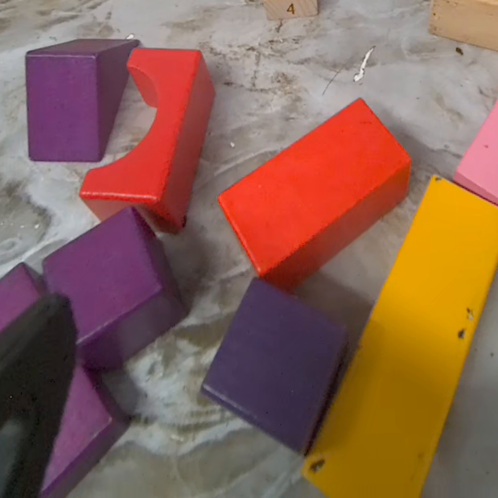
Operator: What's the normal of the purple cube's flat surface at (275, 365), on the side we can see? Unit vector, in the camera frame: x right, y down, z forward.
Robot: x=-0.19, y=-0.24, z=-0.95
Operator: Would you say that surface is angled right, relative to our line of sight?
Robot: no
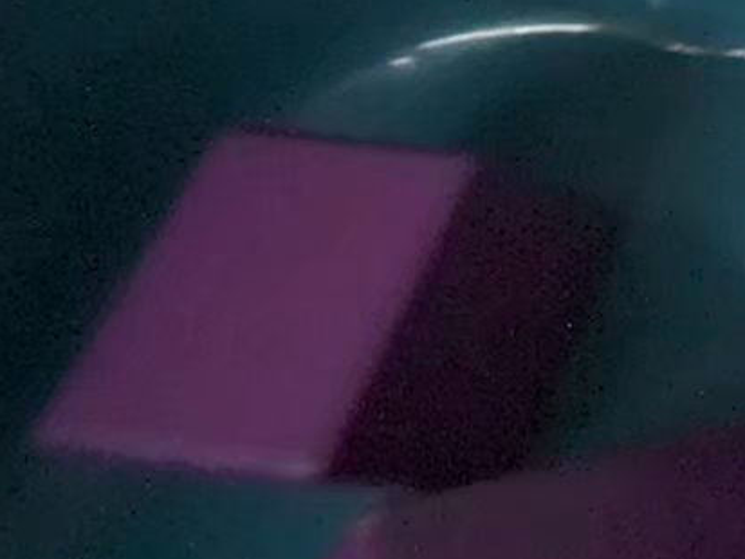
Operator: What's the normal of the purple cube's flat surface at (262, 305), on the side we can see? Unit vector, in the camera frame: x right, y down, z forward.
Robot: x=-0.56, y=-0.25, z=-0.79
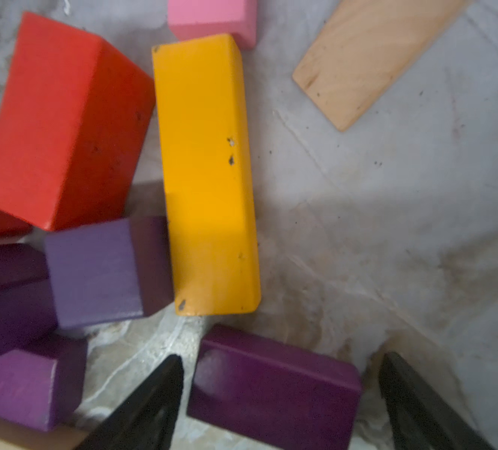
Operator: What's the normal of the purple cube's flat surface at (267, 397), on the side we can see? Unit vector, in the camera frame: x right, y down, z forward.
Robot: x=-0.27, y=0.08, z=-0.96
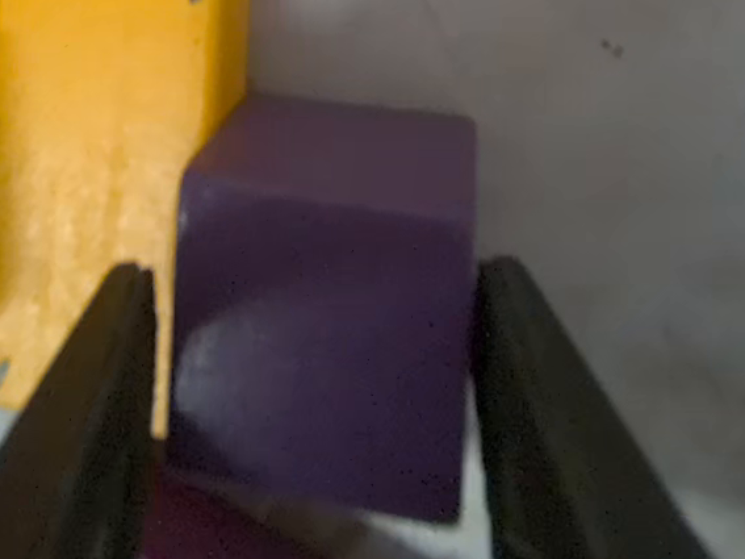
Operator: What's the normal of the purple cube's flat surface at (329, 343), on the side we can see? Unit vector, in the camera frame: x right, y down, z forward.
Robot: x=-0.10, y=0.40, z=-0.91
